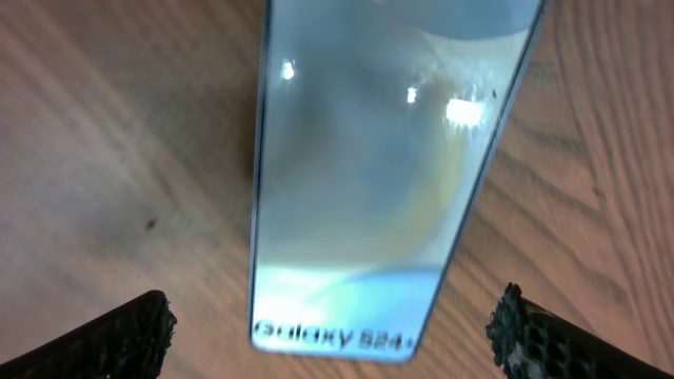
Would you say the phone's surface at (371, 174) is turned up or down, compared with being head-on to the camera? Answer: down
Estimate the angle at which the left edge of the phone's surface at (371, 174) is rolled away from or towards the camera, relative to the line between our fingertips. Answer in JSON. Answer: {"direction": "none", "degrees": 0}
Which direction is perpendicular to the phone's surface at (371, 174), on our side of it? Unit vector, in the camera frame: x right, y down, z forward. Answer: (0.00, 0.43, -0.90)
